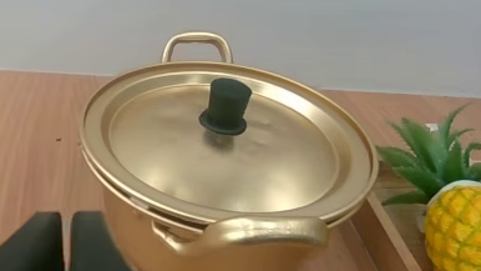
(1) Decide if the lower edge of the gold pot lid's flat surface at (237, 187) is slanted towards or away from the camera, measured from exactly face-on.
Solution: towards
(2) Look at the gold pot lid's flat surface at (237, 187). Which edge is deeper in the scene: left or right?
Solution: right
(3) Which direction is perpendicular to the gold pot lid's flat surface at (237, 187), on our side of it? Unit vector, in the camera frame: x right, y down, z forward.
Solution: [0.17, -0.83, -0.53]
